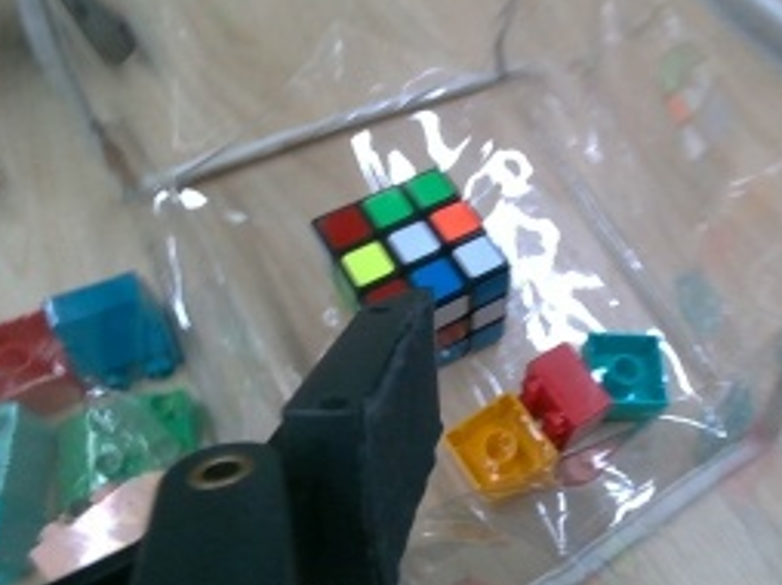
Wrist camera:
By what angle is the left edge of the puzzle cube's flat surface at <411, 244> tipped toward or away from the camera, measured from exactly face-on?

Away from the camera by 2°

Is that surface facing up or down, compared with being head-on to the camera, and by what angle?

Up by 34°

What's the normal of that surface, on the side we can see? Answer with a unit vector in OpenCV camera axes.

x=-0.05, y=-0.50, z=-0.86

